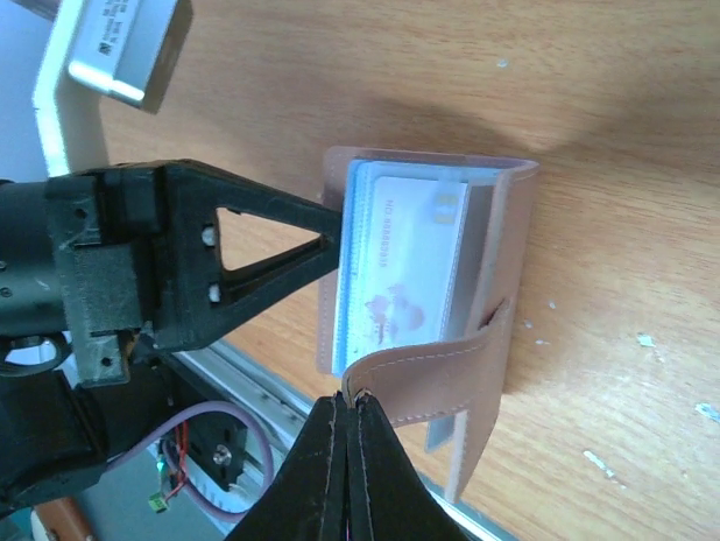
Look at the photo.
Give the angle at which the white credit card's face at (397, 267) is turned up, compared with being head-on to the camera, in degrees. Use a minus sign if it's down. -18
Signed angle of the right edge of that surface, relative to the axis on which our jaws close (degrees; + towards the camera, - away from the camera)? 24
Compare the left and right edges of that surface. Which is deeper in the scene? Left.
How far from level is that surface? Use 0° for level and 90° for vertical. 16 degrees.
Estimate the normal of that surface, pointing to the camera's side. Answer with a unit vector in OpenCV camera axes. (-0.38, 0.29, -0.88)
